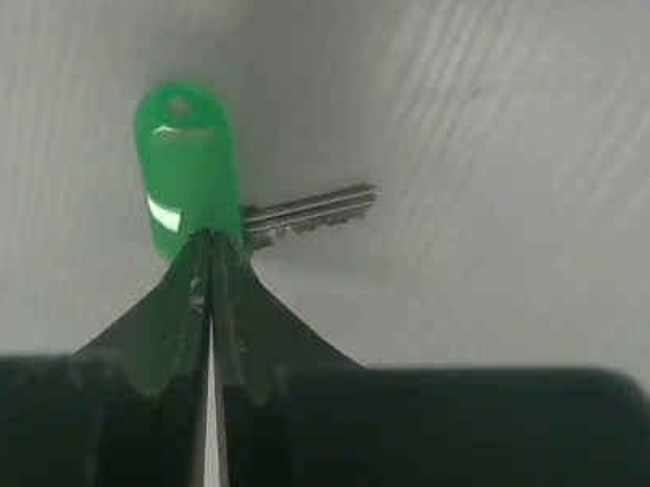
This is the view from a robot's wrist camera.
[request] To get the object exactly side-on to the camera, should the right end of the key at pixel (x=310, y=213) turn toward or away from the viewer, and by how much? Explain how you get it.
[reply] Ends: right (x=379, y=196); left (x=243, y=230)
Axis, left to right (right, down, forward): x=0.97, y=-0.24, z=-0.10
Result: Turn it away from the viewer by 6°
